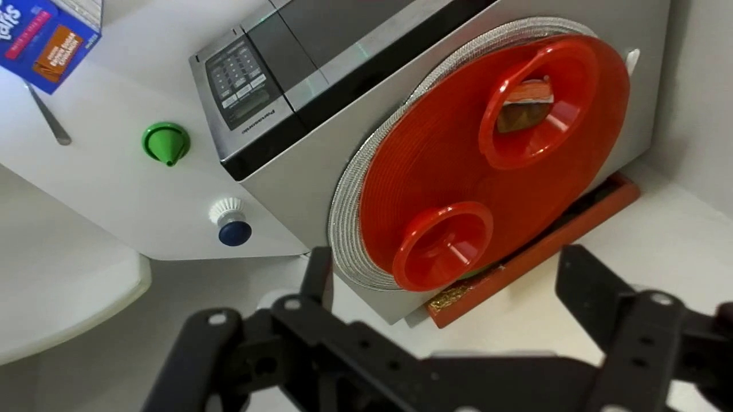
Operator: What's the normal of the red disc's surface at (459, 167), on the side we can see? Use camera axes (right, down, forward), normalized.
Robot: x=0.39, y=0.62, z=-0.69
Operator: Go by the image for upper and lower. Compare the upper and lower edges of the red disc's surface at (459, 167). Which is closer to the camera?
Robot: Upper
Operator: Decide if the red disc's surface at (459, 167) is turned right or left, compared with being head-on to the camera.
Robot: Right
